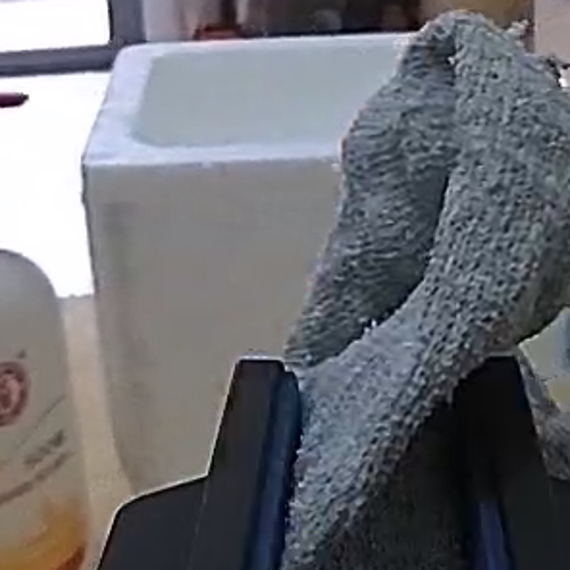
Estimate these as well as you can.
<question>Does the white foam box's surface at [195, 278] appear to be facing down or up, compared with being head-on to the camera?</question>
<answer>down</answer>
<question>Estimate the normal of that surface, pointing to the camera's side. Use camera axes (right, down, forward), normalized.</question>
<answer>[0.04, 0.43, -0.90]</answer>
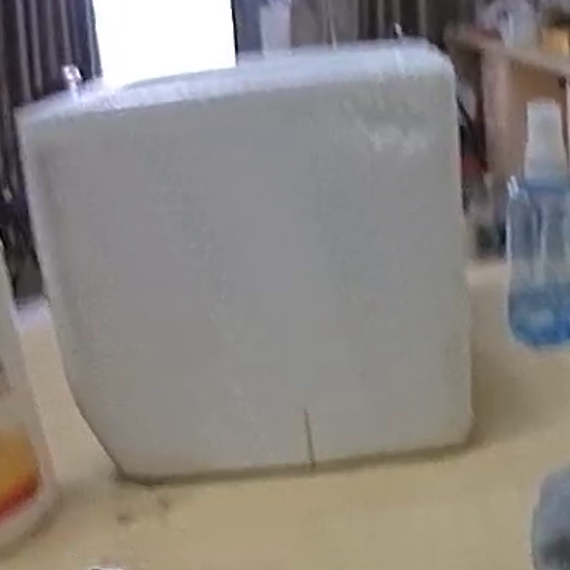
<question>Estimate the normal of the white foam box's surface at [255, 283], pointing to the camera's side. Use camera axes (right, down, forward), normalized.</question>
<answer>[-0.06, 0.32, -0.95]</answer>
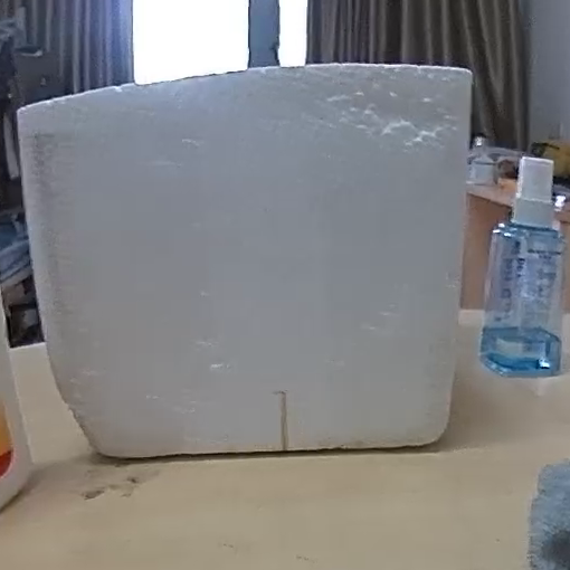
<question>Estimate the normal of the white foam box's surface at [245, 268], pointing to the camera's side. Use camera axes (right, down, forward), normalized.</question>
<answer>[-0.07, 0.21, -0.97]</answer>
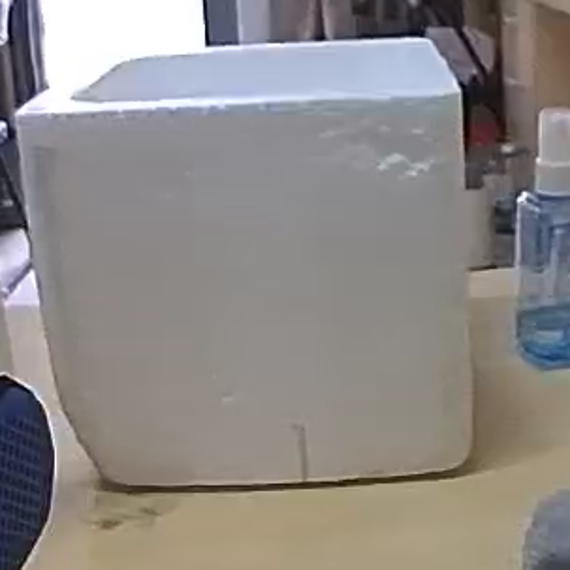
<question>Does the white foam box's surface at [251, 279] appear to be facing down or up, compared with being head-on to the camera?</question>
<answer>down</answer>
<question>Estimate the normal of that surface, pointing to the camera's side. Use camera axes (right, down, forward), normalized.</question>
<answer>[-0.04, 0.33, -0.94]</answer>
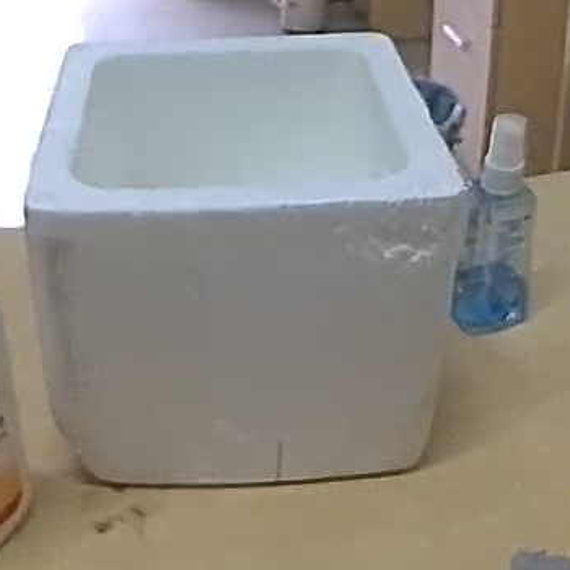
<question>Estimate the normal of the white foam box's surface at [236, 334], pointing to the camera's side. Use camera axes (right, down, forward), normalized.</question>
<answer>[0.10, 0.59, -0.80]</answer>
